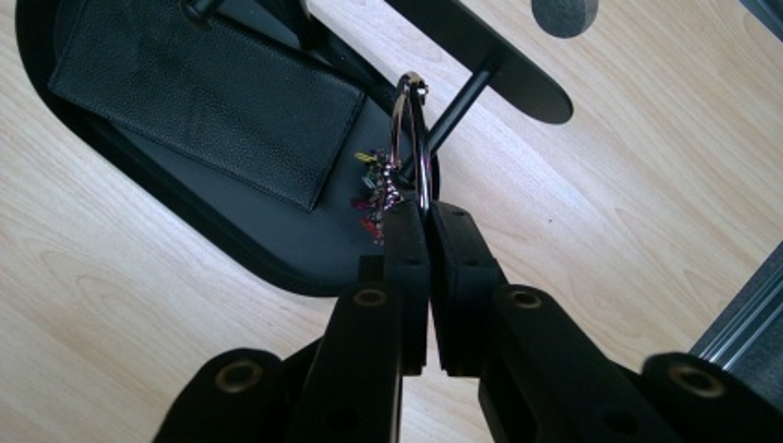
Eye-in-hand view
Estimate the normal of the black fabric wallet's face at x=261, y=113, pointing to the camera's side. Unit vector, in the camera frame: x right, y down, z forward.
x=0.05, y=0.07, z=-1.00
